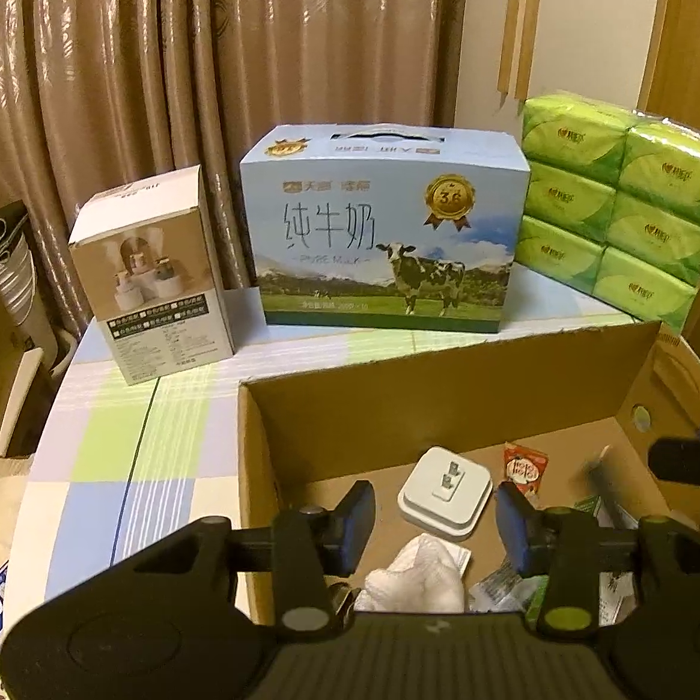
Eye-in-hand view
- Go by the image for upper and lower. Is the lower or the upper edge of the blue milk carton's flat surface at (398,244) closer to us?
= upper
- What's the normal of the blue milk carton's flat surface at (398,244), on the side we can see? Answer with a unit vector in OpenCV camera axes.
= (-0.12, 0.66, -0.74)
